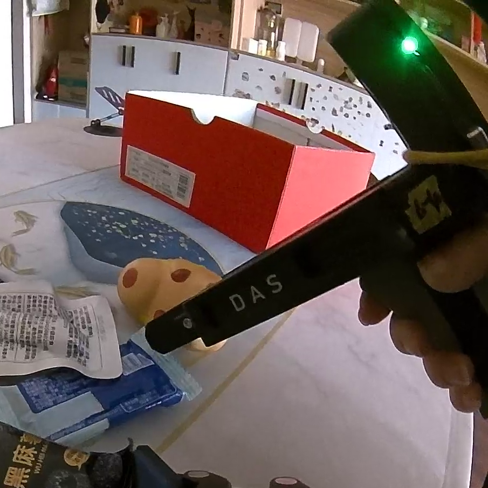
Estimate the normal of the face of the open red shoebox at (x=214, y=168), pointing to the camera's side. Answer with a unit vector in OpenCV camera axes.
[-0.55, 0.20, -0.81]
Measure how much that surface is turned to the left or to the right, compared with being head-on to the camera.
To the left by 36°
